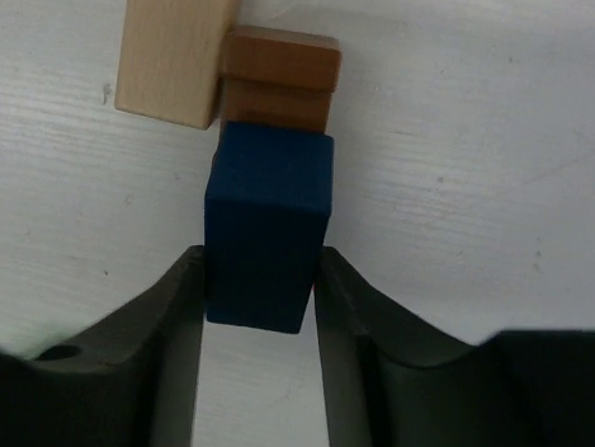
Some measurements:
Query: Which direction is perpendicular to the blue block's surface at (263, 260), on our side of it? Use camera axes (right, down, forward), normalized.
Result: (-0.03, 0.67, -0.74)
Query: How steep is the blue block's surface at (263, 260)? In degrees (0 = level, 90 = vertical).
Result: 17°
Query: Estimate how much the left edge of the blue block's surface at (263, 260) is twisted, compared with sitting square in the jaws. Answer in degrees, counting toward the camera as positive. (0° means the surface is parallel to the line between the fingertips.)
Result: -4
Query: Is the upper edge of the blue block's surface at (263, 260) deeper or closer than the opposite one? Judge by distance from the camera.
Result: closer
